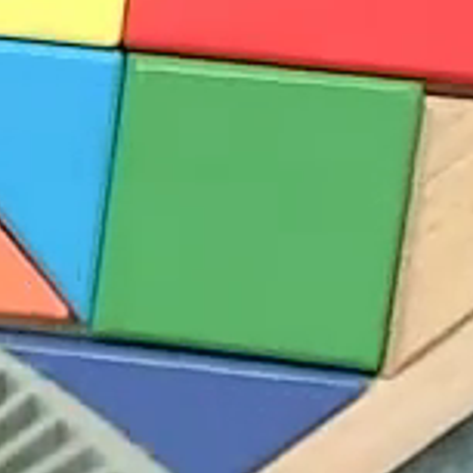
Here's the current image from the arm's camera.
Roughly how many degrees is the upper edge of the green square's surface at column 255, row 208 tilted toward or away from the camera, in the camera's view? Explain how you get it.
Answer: Normal (right, down, forward): x=0.21, y=0.11, z=-0.97
Result: 5 degrees toward
